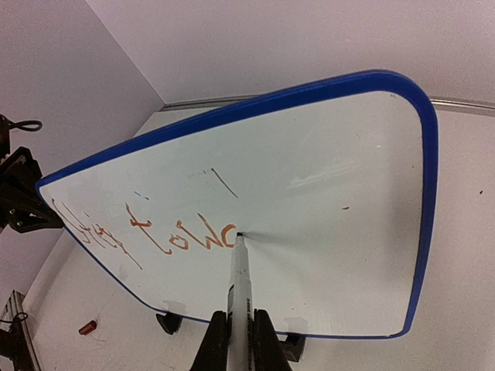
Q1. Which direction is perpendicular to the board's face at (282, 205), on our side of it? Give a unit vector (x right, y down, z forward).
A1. (-0.30, 0.64, -0.71)

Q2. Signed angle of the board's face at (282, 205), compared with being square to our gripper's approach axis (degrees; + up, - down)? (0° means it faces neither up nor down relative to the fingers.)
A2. -16

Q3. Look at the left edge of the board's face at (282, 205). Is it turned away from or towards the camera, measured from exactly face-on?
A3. away

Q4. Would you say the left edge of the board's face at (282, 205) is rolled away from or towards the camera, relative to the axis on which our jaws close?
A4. away

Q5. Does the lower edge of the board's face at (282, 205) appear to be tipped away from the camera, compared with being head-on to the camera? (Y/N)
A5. Y

